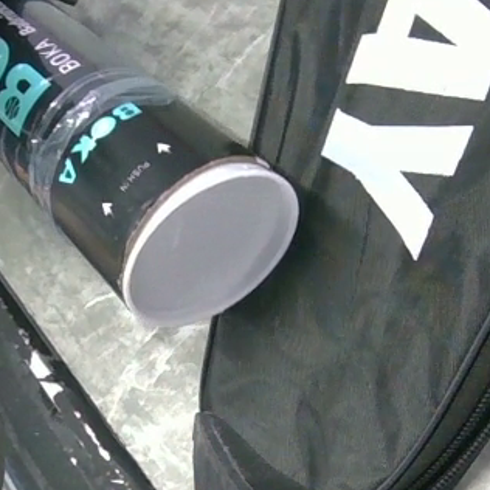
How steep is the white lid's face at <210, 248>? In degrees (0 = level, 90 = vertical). 81 degrees
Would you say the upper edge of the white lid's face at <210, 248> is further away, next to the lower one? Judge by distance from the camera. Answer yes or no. no
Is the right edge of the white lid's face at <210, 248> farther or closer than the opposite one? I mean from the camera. farther
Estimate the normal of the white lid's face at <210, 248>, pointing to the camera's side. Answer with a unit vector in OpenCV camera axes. [0.53, 0.56, -0.63]
